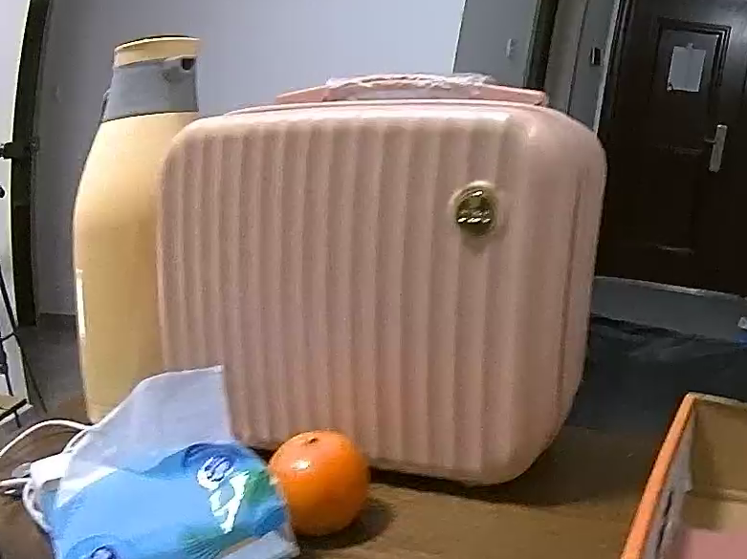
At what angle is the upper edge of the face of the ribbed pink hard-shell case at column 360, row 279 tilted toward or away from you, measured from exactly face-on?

12 degrees toward

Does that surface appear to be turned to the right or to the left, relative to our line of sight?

Left

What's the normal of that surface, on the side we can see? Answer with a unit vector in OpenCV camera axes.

[-0.46, 0.18, -0.87]

